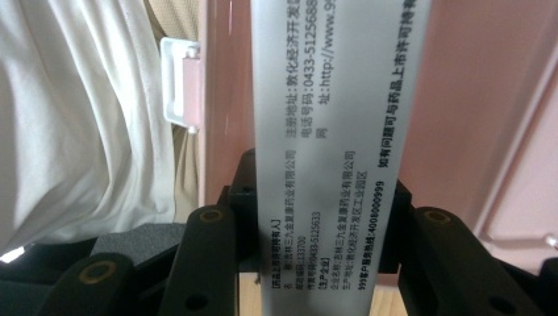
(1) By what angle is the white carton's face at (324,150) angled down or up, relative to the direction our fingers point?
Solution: Down by 8°.
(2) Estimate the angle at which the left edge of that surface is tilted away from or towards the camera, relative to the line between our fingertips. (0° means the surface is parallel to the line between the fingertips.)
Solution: Away by 2°.
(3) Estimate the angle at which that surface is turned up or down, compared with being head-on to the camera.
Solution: Down by 24°.
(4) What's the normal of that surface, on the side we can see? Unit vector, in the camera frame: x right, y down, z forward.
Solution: (-0.02, 0.43, -0.90)
